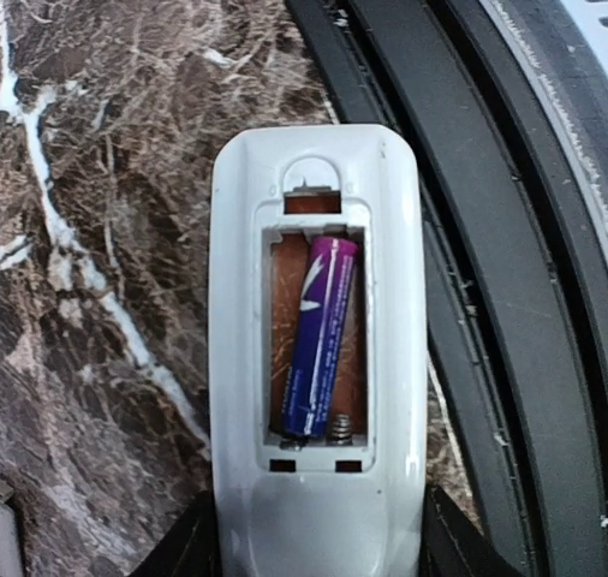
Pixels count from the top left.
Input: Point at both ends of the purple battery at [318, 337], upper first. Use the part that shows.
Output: [335, 237] and [300, 436]
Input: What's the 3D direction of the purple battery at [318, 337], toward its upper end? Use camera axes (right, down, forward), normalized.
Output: [0.17, -0.98, 0.09]
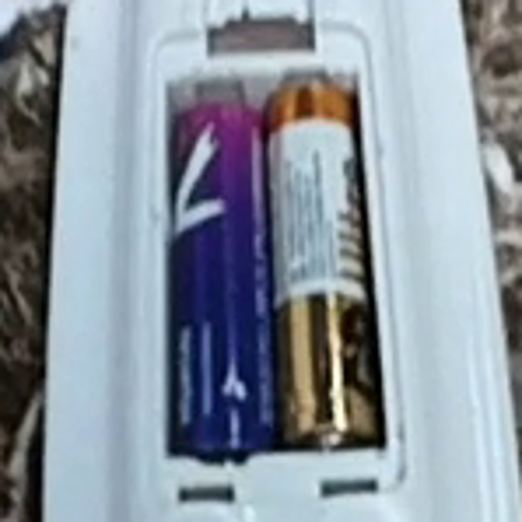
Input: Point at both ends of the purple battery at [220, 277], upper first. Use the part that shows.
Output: [212, 96] and [229, 457]
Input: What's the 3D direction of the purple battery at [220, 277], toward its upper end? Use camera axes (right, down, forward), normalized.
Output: [-0.06, -0.86, 0.51]
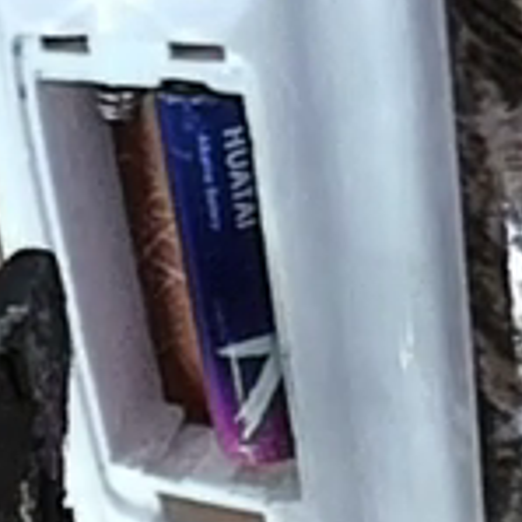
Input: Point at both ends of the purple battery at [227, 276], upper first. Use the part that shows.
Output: [197, 88] and [260, 464]
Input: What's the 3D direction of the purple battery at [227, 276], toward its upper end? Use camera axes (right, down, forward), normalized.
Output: [-0.13, -0.87, -0.47]
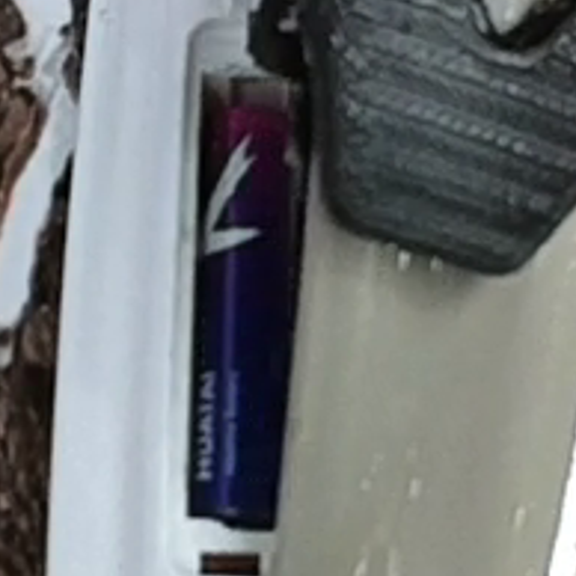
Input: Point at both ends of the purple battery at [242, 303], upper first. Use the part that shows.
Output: [259, 78] and [226, 527]
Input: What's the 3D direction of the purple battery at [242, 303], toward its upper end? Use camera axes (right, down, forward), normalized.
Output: [0.05, -0.93, 0.37]
